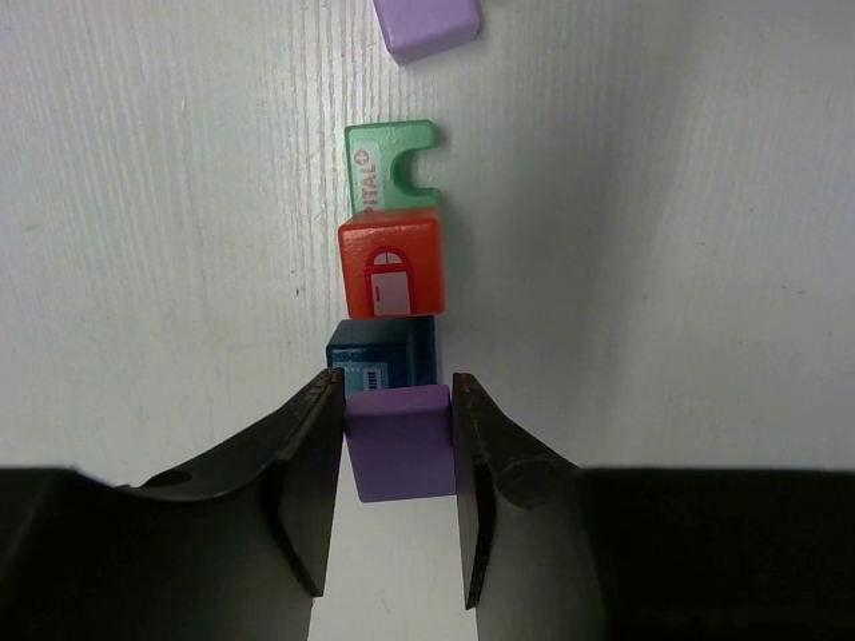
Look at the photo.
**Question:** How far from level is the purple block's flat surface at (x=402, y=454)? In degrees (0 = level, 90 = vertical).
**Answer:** 6°

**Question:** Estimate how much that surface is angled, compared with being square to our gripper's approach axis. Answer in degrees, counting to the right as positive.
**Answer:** 3

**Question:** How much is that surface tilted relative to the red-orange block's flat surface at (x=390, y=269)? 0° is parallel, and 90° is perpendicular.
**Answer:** 6°

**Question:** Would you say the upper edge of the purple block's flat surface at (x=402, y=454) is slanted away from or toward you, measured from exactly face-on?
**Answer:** toward me

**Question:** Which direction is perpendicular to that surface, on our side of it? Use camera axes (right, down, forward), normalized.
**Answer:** (0.05, 0.37, -0.93)

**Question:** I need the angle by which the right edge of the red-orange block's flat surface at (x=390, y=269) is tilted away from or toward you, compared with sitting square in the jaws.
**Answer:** toward me by 3°

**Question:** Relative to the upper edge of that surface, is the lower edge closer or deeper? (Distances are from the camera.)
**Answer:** deeper

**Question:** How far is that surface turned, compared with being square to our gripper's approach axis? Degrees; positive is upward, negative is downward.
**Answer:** 32

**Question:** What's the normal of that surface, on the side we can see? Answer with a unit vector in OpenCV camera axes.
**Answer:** (-0.04, 0.31, -0.95)

